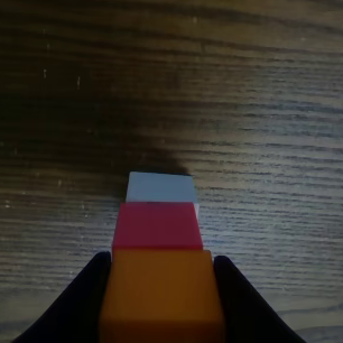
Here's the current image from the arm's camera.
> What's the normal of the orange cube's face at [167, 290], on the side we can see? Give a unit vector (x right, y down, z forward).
[0.02, -0.92, -0.39]
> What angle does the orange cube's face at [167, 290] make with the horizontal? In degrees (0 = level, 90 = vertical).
87°
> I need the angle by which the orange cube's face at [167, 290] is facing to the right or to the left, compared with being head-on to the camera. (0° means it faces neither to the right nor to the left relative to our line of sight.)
2° to the right
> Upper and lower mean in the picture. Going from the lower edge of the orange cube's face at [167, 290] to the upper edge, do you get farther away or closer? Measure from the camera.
farther away
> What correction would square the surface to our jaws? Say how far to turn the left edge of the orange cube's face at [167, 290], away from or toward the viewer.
turn it 1° away from the viewer
